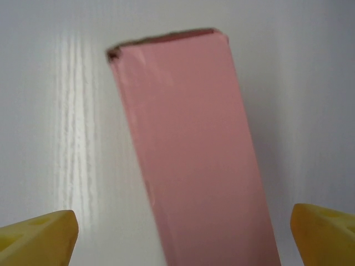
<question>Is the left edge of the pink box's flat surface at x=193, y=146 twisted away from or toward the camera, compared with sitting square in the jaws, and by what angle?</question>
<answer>toward by 5°</answer>
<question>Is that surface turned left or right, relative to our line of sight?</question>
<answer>right</answer>
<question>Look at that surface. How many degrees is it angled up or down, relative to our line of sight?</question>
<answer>down by 5°</answer>
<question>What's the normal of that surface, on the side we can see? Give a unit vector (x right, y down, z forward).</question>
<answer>(0.07, 0.03, -1.00)</answer>
